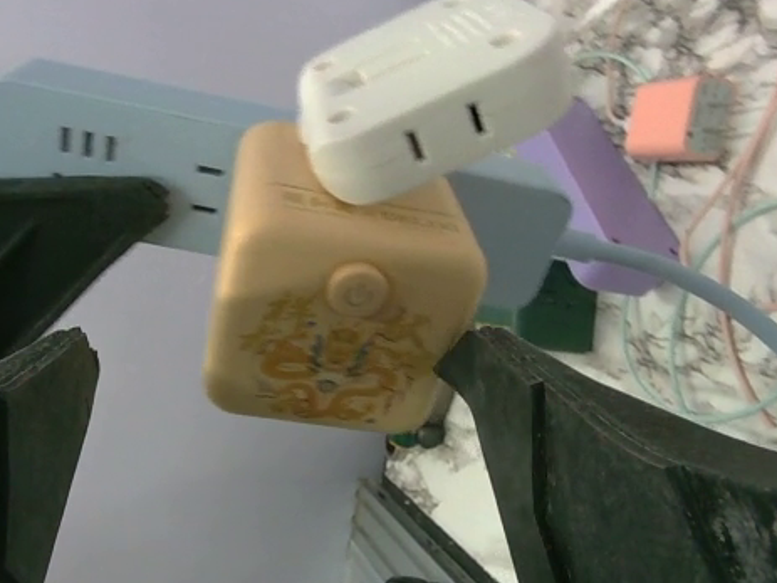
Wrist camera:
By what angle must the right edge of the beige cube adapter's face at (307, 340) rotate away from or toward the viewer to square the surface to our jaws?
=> 0°.
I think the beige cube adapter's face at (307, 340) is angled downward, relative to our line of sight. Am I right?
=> Yes.
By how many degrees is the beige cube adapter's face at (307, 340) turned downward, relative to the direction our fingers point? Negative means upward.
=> -17
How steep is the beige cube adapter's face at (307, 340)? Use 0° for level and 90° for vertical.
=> 81°.
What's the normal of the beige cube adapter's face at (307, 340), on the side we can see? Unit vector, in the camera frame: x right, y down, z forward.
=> (0.11, 0.57, -0.81)
